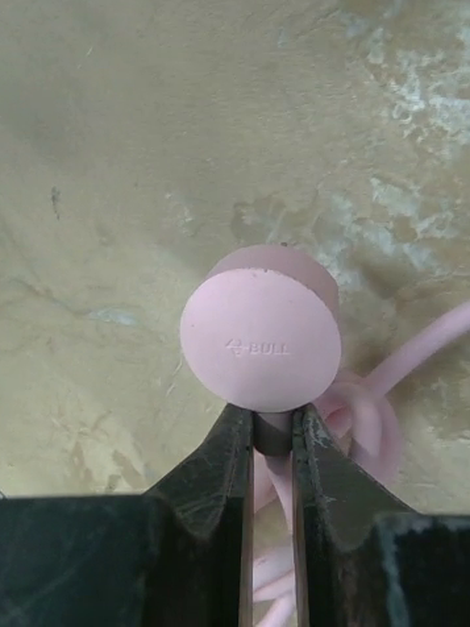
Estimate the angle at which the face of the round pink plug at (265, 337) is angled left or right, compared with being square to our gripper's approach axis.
left by 18°
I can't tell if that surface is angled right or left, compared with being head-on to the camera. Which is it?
left
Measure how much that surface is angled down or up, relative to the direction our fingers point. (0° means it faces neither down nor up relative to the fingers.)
up by 33°
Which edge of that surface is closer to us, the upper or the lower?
the upper edge
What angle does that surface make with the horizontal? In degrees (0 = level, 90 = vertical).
7°
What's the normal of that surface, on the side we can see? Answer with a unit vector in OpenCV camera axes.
x=-0.34, y=0.22, z=-0.91
